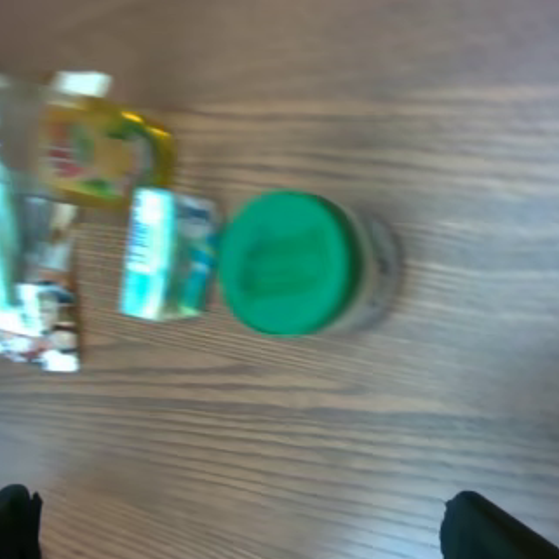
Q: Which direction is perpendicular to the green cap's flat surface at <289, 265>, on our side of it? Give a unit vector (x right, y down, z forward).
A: x=-0.44, y=-0.01, z=-0.90
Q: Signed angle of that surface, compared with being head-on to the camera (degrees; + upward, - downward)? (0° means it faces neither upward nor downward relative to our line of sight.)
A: 2
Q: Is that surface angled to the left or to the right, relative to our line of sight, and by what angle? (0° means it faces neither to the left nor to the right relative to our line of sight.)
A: 25 degrees left
